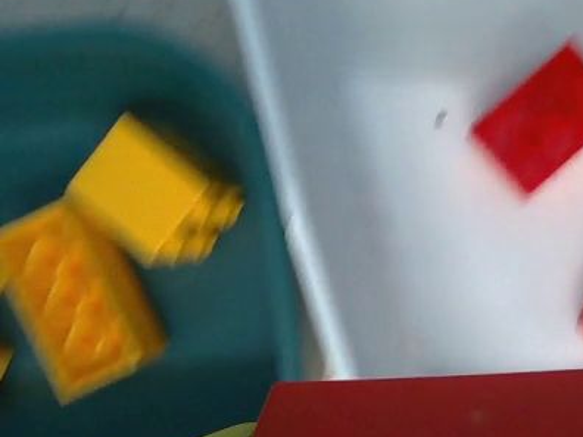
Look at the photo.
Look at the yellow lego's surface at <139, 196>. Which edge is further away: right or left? Left.
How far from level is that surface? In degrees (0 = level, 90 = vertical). 2°.
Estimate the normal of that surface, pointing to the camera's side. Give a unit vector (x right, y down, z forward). [-0.32, 0.03, -0.95]
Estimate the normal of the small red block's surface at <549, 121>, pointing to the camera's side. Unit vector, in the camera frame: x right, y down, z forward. [-0.33, 0.05, -0.94]
